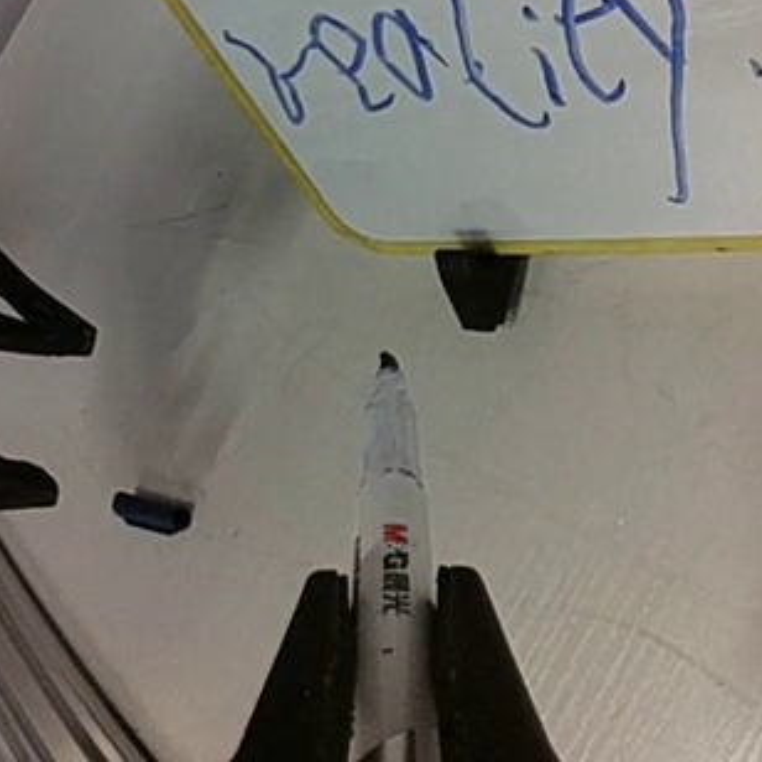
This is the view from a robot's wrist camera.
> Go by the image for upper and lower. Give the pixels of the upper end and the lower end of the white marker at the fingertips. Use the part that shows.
(x=388, y=352) and (x=399, y=761)
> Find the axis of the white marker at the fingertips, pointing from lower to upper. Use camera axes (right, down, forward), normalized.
x=0.00, y=-0.53, z=0.85
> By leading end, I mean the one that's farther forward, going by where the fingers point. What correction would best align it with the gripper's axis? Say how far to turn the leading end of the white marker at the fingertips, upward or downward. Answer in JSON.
{"turn": "up", "degrees": 8}
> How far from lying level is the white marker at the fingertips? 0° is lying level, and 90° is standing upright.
33 degrees.
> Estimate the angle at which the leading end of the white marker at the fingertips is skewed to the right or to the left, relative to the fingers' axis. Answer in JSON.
{"direction": "left", "degrees": 1}
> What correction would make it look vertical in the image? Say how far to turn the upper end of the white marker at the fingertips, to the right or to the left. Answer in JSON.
{"turn": "right", "degrees": 1}
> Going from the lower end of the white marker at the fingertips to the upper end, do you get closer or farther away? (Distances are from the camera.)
Farther away.
